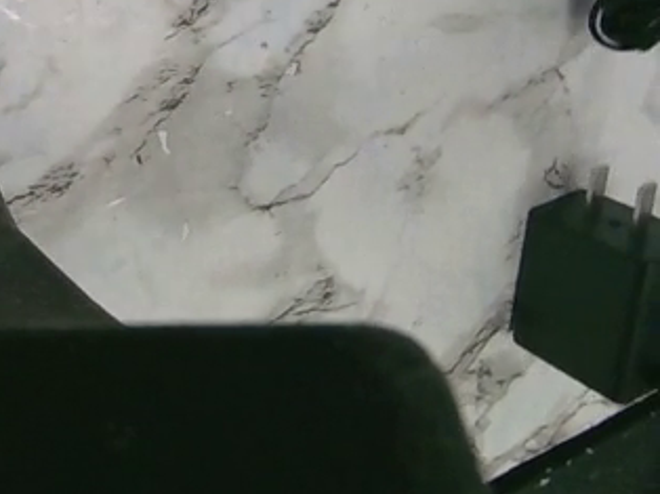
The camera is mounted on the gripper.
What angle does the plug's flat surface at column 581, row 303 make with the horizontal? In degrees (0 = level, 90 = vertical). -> 77°
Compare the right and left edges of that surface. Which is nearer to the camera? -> The right edge
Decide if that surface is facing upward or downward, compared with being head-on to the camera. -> Downward
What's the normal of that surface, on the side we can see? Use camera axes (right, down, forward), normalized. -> x=-0.57, y=0.45, z=-0.69
